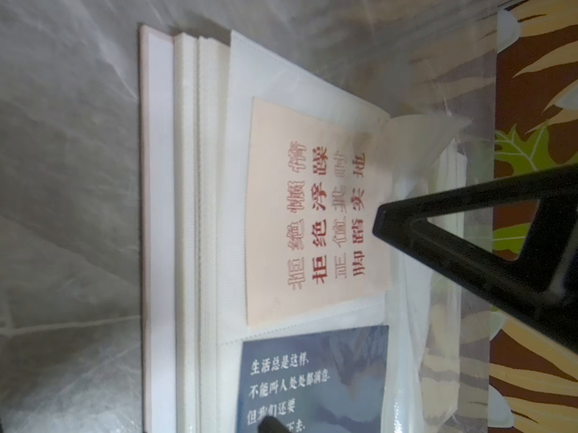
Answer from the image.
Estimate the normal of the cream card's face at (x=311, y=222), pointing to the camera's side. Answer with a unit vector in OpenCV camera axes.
x=0.82, y=-0.08, z=-0.57

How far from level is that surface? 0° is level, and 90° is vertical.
4°

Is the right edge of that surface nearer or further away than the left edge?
further away

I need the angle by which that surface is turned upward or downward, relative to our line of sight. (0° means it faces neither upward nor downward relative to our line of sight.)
7° up

